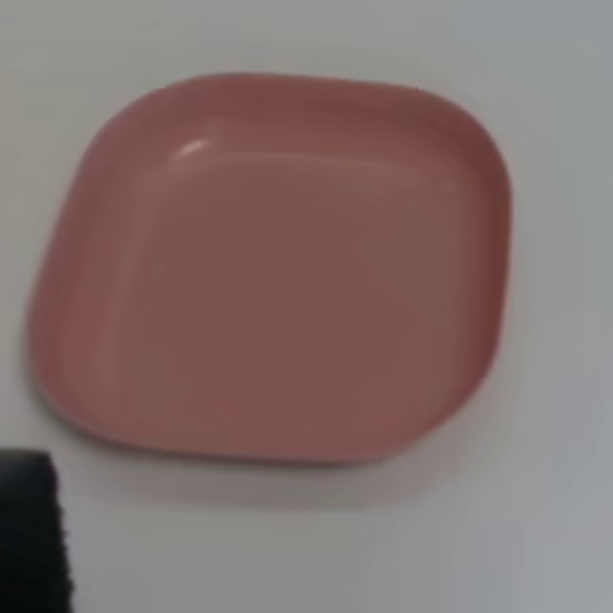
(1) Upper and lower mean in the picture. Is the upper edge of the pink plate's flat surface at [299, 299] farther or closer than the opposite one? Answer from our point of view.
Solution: farther
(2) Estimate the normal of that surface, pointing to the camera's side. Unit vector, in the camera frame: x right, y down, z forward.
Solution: [-0.08, -0.54, -0.84]
